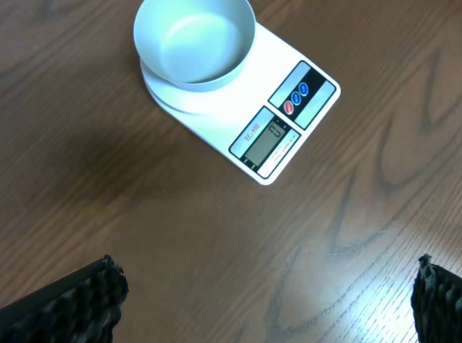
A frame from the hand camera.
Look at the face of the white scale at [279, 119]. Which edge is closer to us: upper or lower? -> Lower
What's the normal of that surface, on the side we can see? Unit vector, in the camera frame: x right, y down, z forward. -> x=-0.01, y=-0.12, z=-0.99
